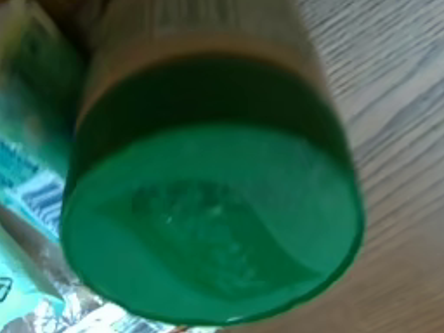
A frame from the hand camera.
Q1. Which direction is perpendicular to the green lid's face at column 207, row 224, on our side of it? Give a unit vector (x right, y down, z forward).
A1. [0.05, 0.65, -0.76]

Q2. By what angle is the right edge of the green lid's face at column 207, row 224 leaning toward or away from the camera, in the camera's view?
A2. 3° away

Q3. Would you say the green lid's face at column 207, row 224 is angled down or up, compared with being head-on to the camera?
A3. Down

